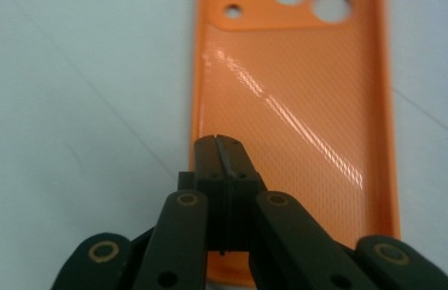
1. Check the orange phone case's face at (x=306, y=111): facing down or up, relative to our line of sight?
up
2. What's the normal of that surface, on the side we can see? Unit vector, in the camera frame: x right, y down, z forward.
(-0.05, -0.14, -0.99)
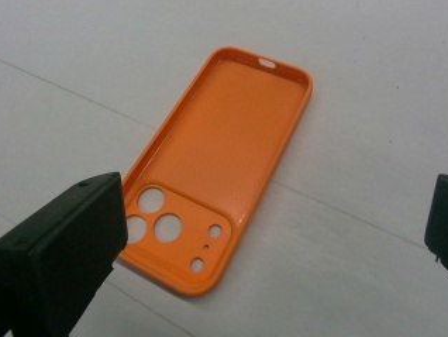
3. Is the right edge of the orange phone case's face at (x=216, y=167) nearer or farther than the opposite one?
nearer
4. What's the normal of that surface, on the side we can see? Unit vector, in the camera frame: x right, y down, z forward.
(-0.13, -0.39, -0.91)
